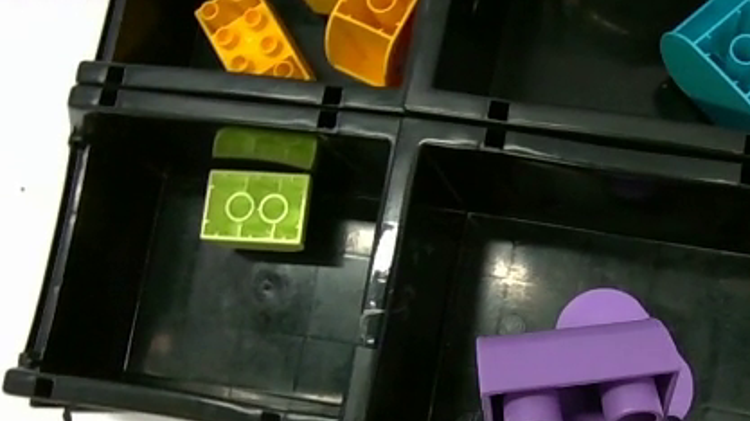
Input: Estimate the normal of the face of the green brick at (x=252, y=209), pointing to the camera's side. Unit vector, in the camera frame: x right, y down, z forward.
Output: x=-0.34, y=-0.20, z=-0.92
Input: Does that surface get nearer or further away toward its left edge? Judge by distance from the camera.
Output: Further away
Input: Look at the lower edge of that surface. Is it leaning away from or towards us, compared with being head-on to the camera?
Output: Towards
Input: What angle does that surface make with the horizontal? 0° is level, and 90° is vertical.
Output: 5 degrees
